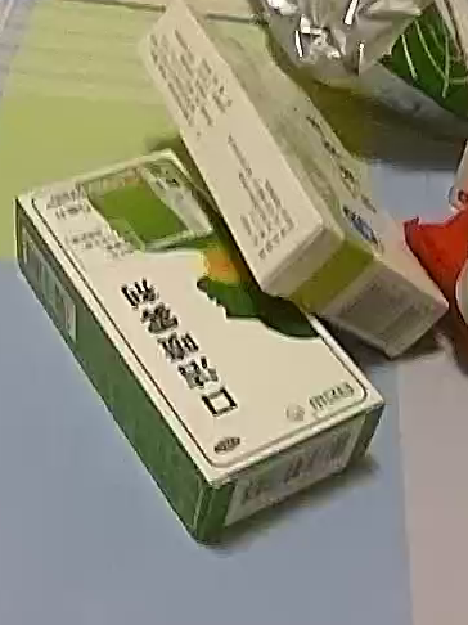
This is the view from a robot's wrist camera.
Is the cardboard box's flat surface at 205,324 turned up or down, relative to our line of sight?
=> up
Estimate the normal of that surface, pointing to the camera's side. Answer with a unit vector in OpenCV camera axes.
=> (0.12, -0.65, -0.75)
